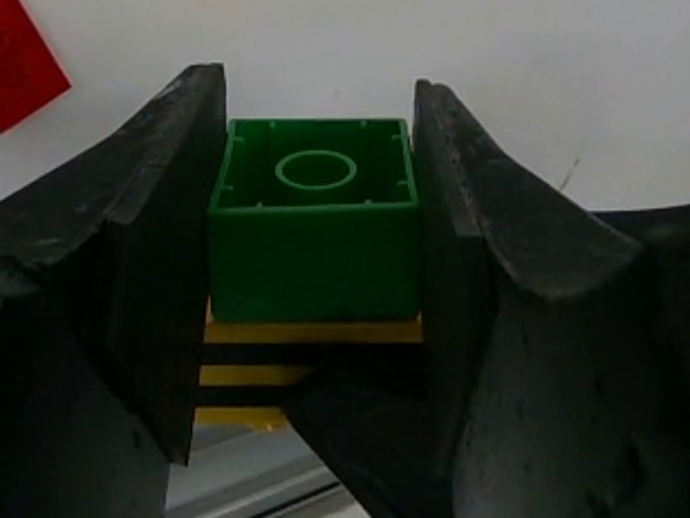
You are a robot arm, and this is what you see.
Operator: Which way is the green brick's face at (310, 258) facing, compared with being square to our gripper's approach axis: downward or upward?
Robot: up
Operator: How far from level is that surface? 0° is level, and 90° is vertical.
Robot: 37°
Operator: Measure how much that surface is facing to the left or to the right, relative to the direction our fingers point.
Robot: right by 4°
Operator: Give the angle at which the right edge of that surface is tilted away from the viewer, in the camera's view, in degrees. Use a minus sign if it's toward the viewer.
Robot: 1
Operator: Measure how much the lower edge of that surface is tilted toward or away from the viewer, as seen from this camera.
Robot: away by 30°
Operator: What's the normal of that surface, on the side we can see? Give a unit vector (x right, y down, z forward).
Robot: x=0.05, y=0.50, z=-0.86
